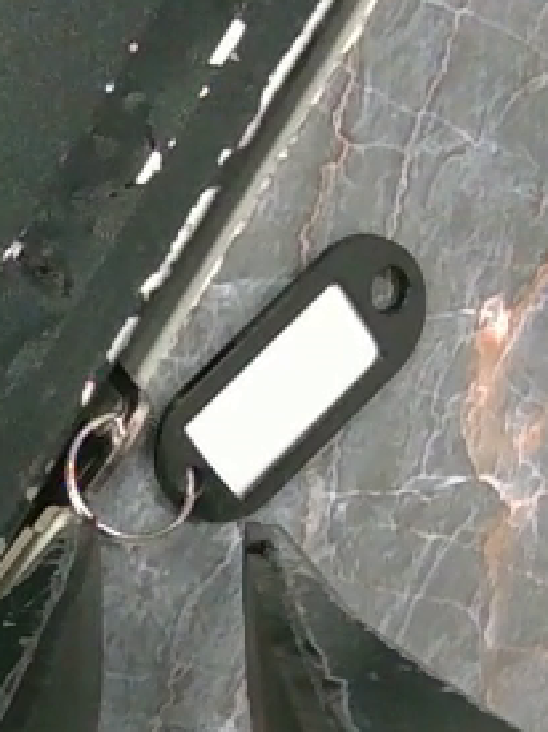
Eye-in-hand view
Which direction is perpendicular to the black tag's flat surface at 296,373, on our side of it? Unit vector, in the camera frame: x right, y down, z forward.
x=0.42, y=0.08, z=-0.91

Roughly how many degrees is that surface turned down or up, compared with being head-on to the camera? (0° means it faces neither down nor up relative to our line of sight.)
6 degrees down

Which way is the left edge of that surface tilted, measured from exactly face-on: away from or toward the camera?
toward the camera

